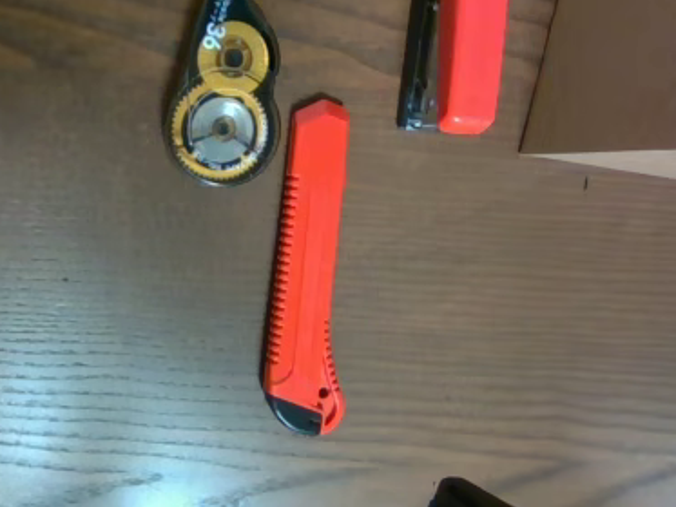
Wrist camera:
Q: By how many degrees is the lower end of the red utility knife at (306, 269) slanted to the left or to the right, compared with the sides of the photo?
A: left by 6°
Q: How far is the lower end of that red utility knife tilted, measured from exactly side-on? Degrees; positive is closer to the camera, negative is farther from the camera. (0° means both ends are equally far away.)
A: -5
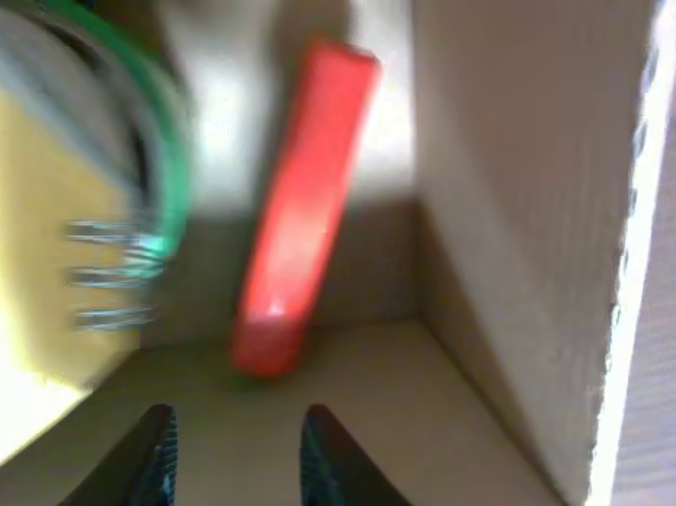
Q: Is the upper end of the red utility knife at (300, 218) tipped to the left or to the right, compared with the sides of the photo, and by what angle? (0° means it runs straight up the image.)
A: right by 14°
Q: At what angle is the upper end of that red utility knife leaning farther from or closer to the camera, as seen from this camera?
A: closer by 10°
